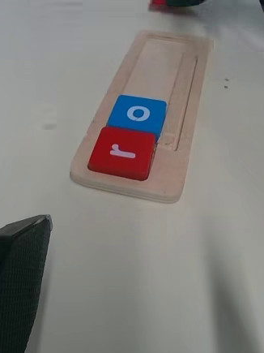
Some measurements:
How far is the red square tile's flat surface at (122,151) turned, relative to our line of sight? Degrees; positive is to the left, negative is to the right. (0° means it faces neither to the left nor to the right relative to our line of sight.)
0
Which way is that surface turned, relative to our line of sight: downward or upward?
Up
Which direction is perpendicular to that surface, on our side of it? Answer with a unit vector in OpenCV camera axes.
[0.03, -0.65, -0.76]
